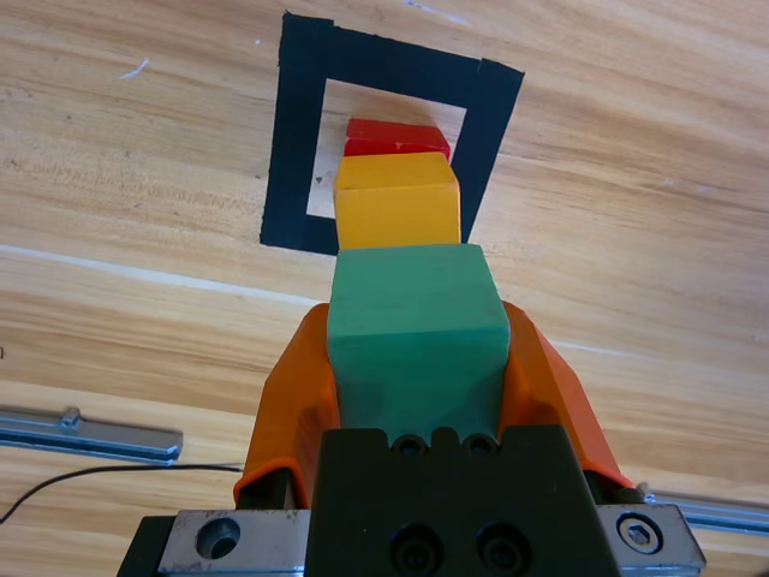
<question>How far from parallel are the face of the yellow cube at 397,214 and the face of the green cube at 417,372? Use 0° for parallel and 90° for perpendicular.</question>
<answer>4°.</answer>
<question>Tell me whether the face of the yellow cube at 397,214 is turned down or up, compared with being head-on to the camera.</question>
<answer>Down.</answer>
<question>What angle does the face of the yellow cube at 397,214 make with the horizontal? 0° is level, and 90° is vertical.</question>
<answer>2°.</answer>
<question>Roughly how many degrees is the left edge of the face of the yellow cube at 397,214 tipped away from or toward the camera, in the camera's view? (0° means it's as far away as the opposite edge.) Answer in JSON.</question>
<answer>{"direction": "toward", "degrees": 3}</answer>
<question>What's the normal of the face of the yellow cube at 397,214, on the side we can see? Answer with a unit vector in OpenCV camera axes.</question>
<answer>[0.03, 0.47, -0.88]</answer>
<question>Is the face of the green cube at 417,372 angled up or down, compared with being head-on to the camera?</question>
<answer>Down.</answer>
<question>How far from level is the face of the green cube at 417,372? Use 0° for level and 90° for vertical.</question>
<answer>3°.</answer>
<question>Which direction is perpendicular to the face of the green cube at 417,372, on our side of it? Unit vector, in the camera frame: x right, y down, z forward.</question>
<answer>[0.01, 0.53, -0.85]</answer>
